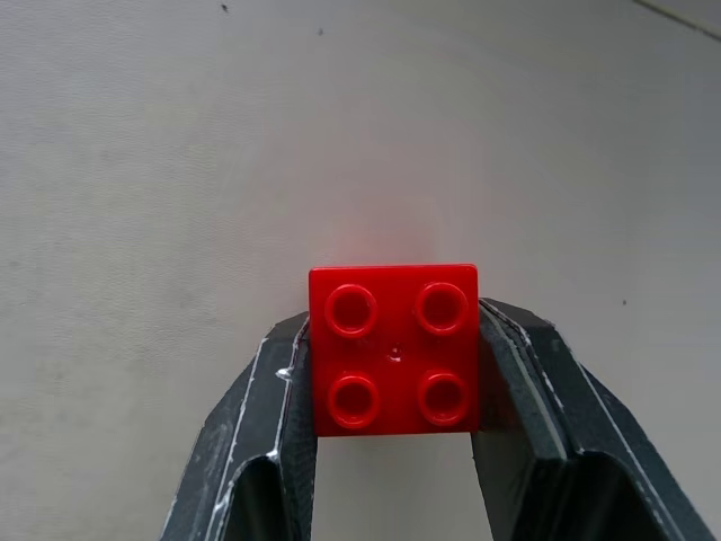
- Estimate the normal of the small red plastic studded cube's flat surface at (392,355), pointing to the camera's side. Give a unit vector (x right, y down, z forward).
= [0.01, -0.06, -1.00]
